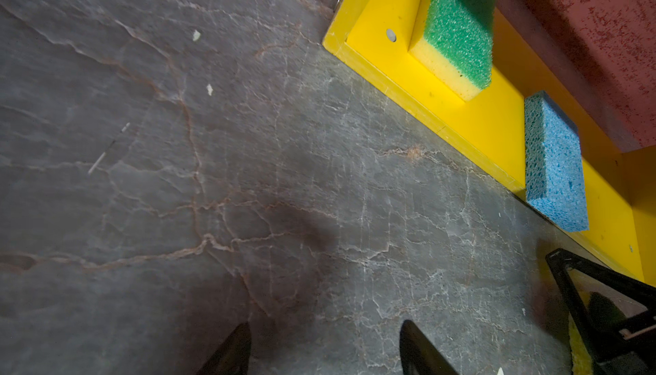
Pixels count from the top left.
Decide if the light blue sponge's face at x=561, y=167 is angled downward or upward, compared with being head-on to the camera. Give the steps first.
Normal (right, down, forward): x=0.43, y=-0.25, z=-0.87
Result: up

